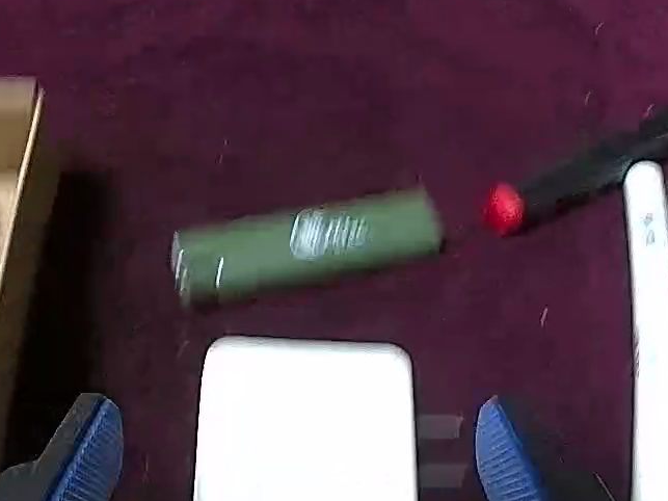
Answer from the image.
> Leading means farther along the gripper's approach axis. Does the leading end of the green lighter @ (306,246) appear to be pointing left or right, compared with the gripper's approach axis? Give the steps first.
Ends: right (440,217); left (171,275)
Axis, left to right (right, down, forward): (0.94, -0.20, 0.28)
Fingers: (-0.07, -0.28, 0.96)
Result: Right
